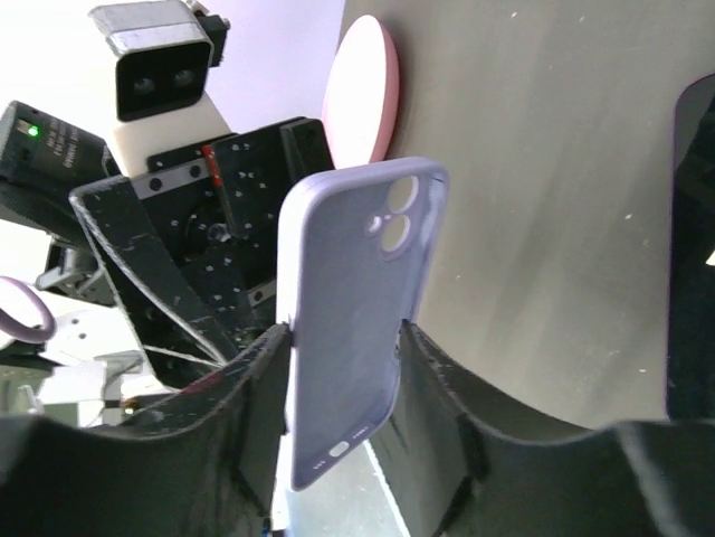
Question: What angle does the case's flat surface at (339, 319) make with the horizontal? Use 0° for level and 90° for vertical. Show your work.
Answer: Normal (right, down, forward): [0.69, 0.41, -0.59]
Up: [-0.92, -0.06, -0.39]
Result: 65 deg

